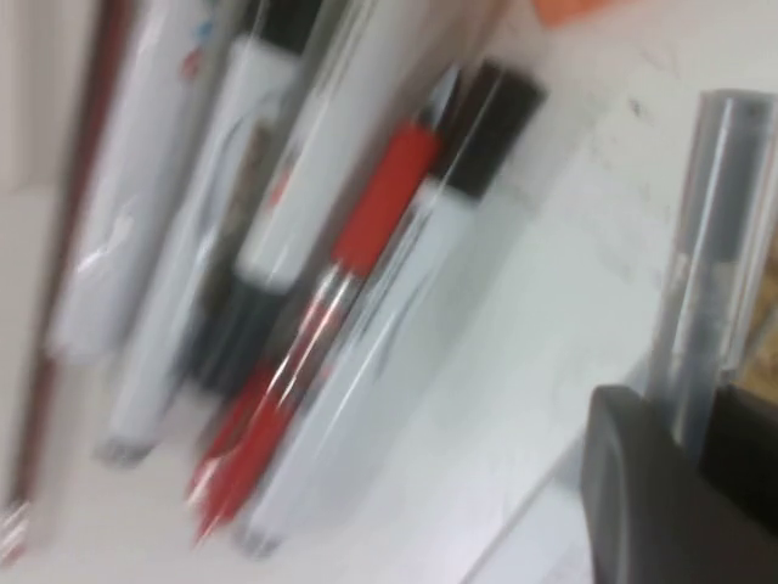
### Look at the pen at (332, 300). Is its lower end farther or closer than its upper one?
farther

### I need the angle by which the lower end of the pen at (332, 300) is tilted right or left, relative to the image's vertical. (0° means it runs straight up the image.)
28 deg left

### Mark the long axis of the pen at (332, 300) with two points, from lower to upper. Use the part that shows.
(205, 539) and (454, 67)

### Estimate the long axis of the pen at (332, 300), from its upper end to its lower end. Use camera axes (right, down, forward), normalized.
[-0.47, 0.87, 0.17]

